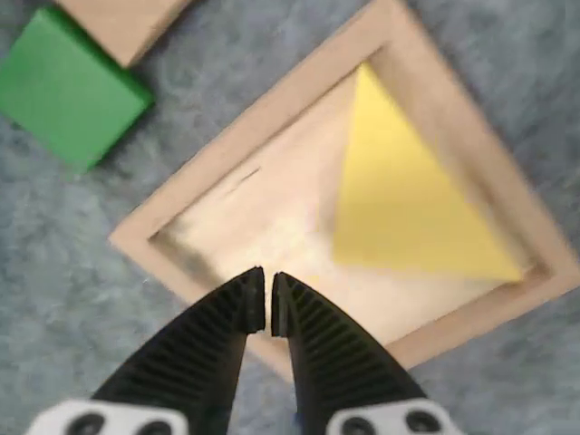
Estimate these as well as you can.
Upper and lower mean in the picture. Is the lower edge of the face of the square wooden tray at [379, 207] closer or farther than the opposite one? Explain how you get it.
Normal (right, down, forward): (-0.07, 0.50, -0.86)
Result: Farther
